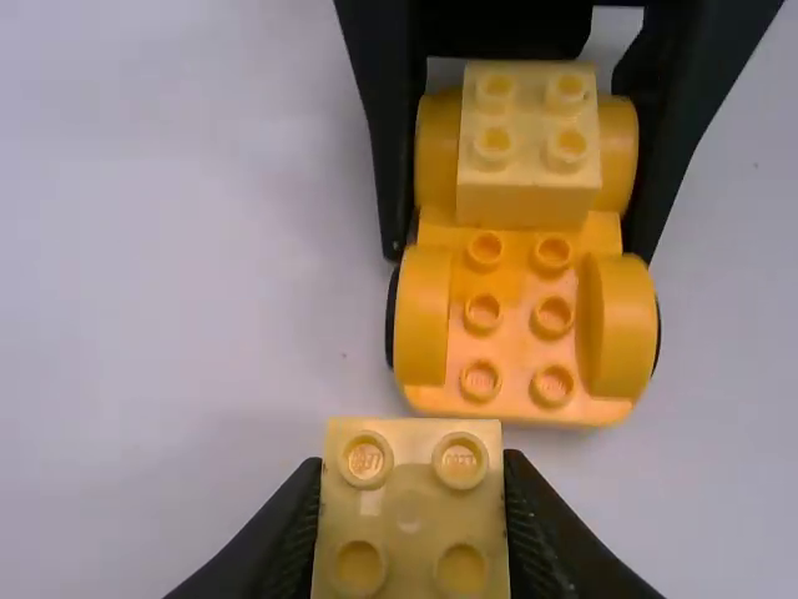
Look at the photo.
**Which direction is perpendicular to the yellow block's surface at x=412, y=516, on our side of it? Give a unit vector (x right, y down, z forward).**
[-0.08, -0.38, -0.92]

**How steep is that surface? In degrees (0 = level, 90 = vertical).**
4°

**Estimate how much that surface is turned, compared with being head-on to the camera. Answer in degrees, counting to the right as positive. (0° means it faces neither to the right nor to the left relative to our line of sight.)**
-3

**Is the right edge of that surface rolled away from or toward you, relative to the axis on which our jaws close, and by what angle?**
Toward by 3°

